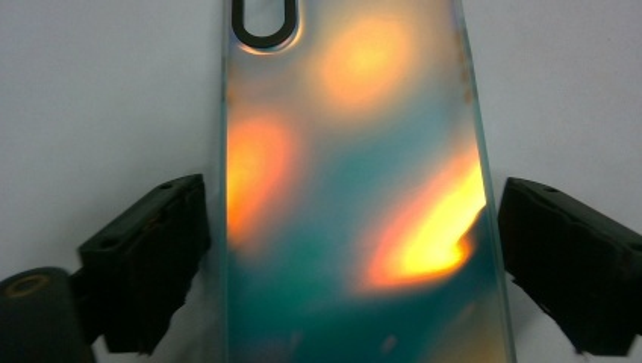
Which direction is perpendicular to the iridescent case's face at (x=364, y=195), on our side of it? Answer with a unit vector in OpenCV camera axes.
(-0.02, -0.19, -0.98)
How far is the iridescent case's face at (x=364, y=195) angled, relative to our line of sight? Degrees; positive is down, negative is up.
-8
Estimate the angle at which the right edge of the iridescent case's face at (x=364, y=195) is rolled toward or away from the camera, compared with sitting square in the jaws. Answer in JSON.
{"direction": "toward", "degrees": 1}
